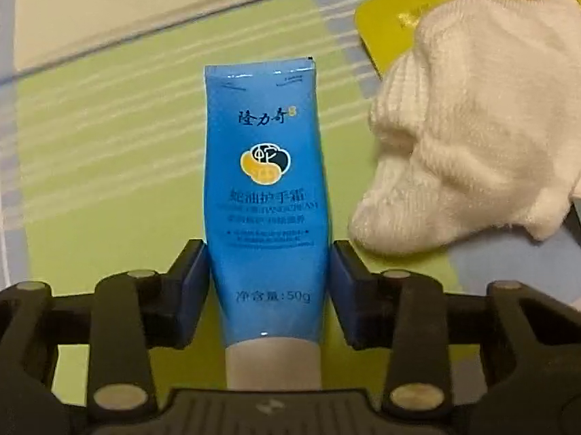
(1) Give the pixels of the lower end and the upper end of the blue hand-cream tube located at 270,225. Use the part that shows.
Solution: 272,390 and 269,59
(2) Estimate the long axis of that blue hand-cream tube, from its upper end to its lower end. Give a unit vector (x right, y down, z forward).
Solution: x=0.02, y=0.98, z=-0.21
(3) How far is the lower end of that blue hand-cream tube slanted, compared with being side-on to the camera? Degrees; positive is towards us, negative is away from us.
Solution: 12
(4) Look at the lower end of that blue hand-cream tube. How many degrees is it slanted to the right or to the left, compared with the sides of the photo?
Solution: 0°
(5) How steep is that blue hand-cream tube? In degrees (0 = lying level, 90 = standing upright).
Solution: 6°
